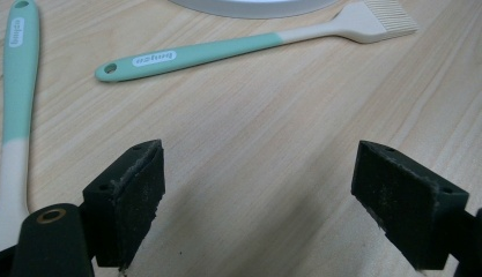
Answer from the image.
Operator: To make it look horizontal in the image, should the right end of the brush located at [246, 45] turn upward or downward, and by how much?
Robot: Turn it 11° down
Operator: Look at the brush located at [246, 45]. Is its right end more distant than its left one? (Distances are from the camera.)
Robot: Yes
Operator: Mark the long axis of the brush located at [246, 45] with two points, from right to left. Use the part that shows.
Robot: [418, 12] and [94, 75]
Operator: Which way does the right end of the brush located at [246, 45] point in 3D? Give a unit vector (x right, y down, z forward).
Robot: x=0.95, y=-0.25, z=0.18
